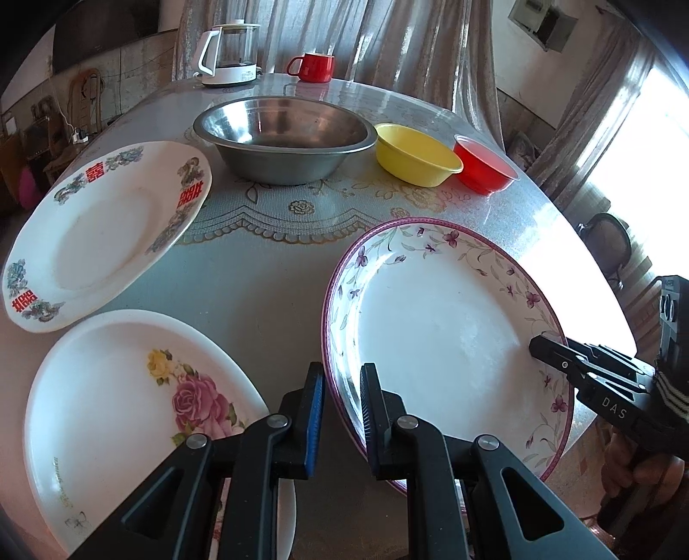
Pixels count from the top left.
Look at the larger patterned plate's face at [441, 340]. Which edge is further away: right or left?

The right edge.

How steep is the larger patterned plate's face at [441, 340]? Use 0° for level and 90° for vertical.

2 degrees.

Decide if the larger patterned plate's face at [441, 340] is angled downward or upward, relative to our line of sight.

Upward.

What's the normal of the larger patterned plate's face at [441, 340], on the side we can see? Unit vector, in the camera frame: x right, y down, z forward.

[0.25, -0.56, -0.79]

